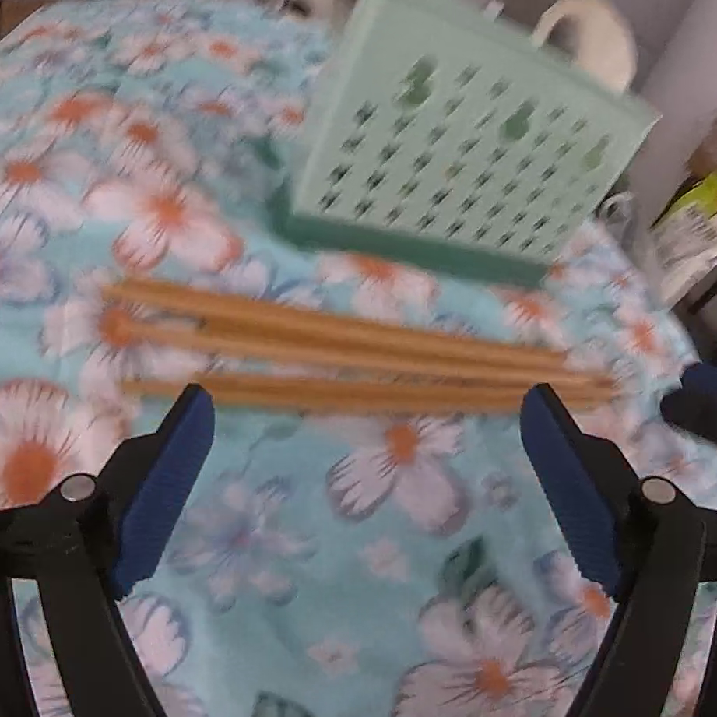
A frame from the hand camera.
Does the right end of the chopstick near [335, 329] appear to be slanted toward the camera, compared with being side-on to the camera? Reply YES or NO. NO
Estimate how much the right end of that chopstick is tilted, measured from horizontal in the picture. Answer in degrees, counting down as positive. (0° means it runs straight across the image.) 10
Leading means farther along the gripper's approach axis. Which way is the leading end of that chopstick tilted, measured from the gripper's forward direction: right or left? Right.
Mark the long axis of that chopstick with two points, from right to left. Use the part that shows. [565, 364] and [107, 284]
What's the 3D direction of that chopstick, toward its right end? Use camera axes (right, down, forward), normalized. (0.91, 0.13, 0.39)
